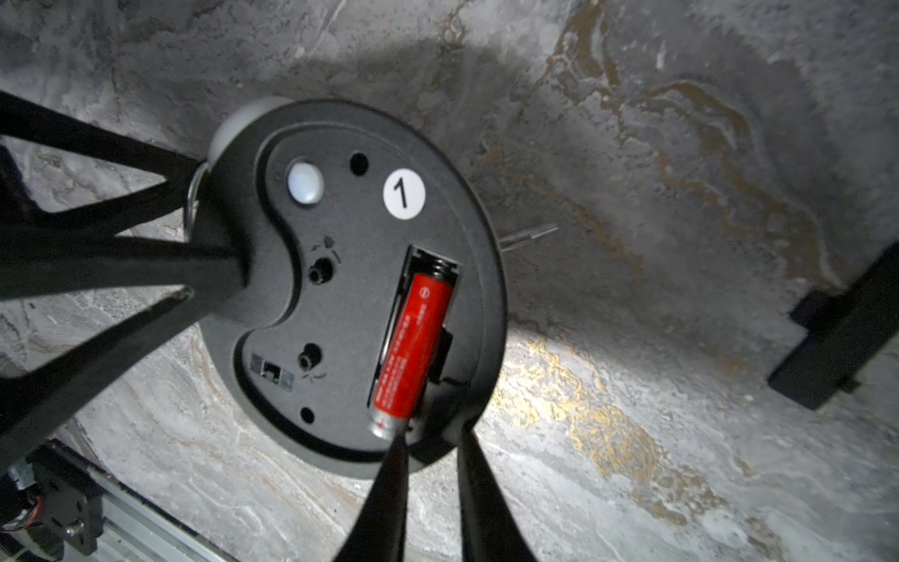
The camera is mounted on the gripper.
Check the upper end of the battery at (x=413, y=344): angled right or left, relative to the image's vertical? Right.
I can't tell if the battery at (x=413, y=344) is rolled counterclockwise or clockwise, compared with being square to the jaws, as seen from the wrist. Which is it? Clockwise.
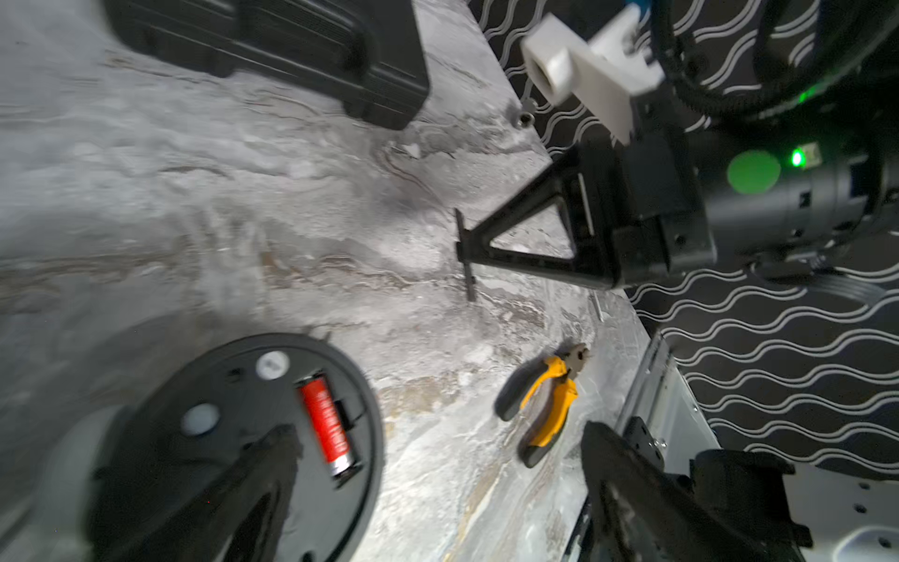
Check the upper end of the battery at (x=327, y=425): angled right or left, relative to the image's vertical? Left.
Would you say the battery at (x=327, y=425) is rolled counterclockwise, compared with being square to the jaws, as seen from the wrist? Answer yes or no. Yes.
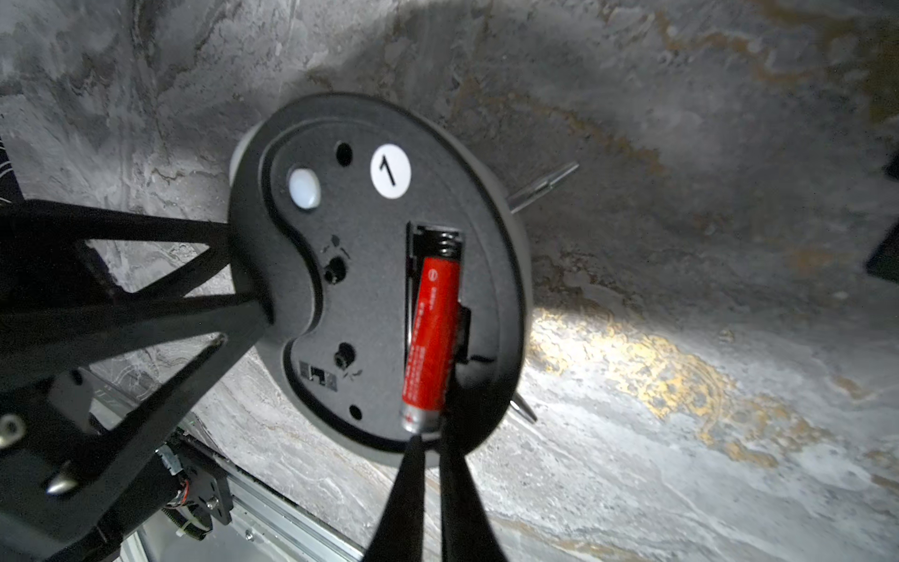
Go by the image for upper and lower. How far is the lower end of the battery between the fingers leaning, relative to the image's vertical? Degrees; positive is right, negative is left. -6
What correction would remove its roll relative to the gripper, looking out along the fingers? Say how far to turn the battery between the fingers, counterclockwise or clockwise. Turn it counterclockwise by 7 deg.
